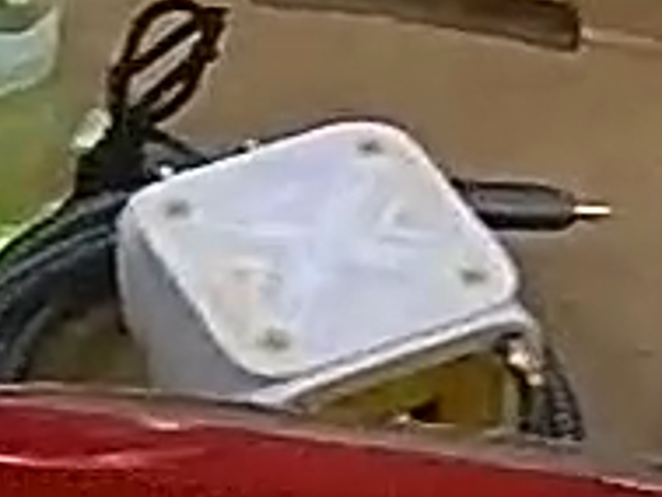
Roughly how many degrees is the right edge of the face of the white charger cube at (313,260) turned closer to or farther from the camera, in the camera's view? 1° closer to the camera.
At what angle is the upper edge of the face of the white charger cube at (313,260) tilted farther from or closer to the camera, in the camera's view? 47° farther from the camera.
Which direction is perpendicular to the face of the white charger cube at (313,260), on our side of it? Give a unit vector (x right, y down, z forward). x=0.00, y=-0.73, z=-0.68
